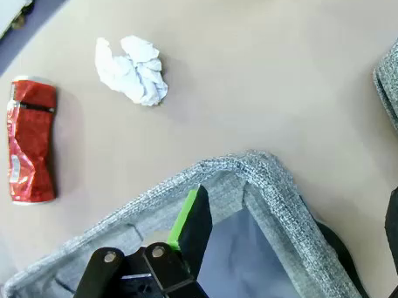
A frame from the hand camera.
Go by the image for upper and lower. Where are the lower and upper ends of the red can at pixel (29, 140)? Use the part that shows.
(29, 203) and (35, 77)

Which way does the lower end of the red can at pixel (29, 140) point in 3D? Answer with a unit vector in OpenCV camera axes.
(0.01, 1.00, -0.07)

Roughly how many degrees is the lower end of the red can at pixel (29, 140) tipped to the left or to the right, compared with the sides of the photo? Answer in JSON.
{"direction": "left", "degrees": 3}

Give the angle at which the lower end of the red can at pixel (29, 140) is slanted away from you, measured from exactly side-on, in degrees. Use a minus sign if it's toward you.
-5

